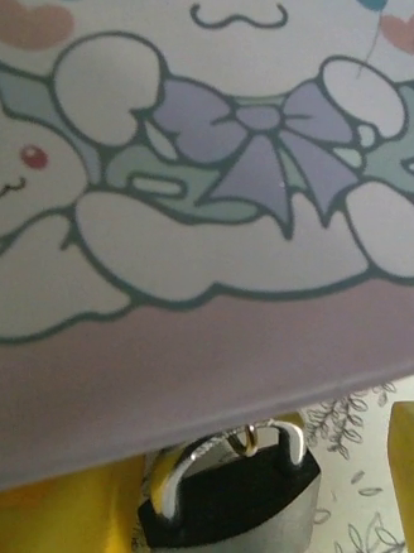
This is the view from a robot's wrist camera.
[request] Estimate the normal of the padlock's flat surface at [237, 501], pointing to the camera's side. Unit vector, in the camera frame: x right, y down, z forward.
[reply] (0.10, -0.56, -0.82)
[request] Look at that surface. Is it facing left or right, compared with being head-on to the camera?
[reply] Right.
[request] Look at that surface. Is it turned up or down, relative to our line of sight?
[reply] Up.
